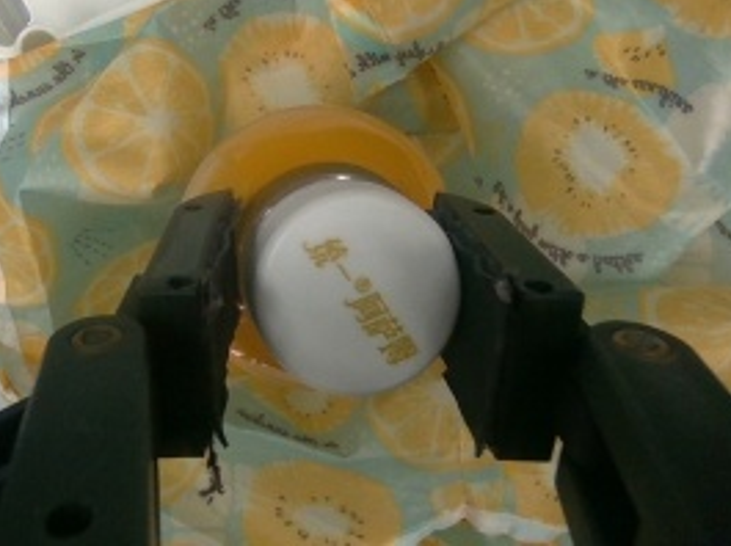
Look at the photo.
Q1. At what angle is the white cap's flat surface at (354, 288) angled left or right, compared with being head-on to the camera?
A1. 9° right

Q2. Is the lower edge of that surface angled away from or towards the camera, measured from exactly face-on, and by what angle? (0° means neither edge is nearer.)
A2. 9° away

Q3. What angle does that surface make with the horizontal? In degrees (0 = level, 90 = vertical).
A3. 4°

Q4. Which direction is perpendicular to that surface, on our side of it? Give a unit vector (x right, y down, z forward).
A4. (0.17, 0.12, -0.98)

